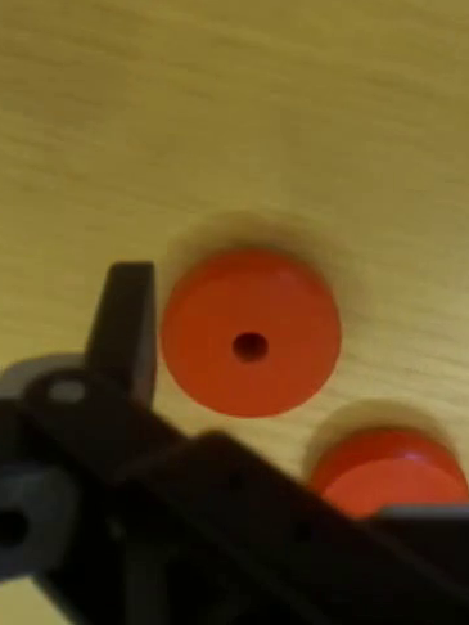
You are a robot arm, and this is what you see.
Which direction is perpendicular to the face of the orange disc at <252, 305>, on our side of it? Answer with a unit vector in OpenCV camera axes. (0.02, 0.50, -0.87)
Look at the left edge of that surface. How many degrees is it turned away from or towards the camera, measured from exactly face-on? Towards by 2 deg
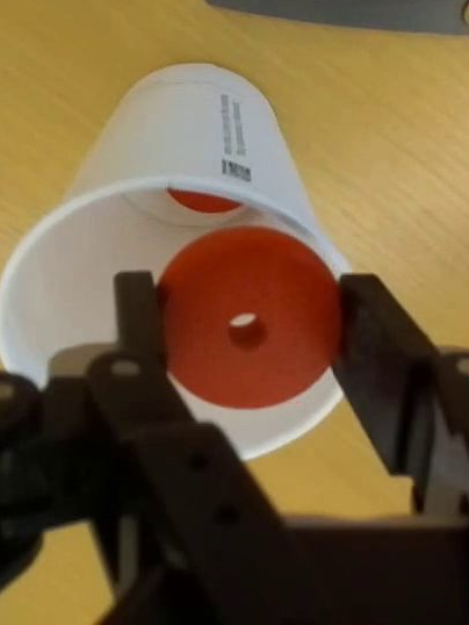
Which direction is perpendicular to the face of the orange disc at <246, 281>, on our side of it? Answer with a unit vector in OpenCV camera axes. (0.12, 0.21, -0.97)
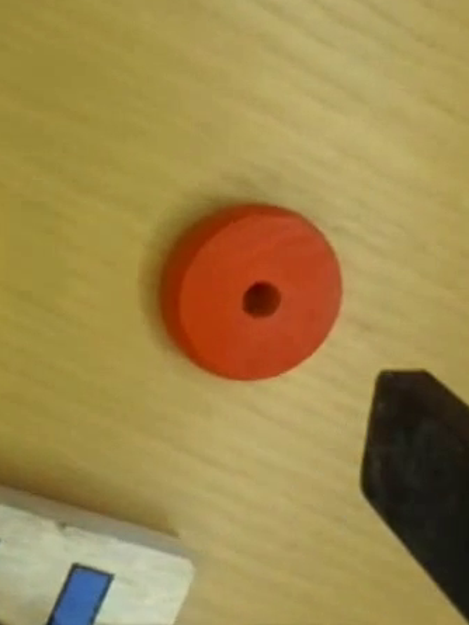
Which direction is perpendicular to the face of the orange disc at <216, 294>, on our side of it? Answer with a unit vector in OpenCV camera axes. (0.36, 0.23, -0.90)
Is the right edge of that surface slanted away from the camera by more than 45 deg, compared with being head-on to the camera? No
